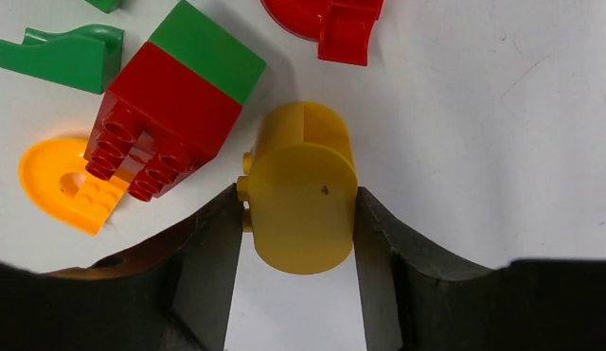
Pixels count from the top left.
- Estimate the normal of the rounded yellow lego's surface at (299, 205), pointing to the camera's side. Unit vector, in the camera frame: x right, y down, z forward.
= x=-0.03, y=0.54, z=-0.84
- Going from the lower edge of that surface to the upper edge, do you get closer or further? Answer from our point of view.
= closer
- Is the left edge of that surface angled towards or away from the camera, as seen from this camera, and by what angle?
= away by 2 deg
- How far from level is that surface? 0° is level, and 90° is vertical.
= 4 deg
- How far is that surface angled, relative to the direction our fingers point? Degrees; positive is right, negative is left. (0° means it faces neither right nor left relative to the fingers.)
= 0
